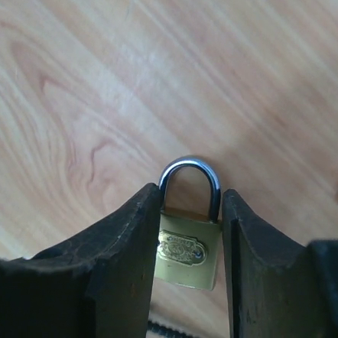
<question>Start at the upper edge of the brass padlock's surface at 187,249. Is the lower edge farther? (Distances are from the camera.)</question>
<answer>yes</answer>
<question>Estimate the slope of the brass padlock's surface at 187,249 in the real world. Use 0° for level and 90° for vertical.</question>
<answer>2 degrees</answer>
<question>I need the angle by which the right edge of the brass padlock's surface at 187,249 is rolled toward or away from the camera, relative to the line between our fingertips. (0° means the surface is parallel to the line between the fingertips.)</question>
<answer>toward the camera by 4 degrees</answer>
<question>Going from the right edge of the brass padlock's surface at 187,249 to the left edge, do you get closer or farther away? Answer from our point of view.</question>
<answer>farther away</answer>
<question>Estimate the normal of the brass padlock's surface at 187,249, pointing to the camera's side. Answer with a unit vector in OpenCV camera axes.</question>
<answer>(-0.18, 0.24, -0.95)</answer>
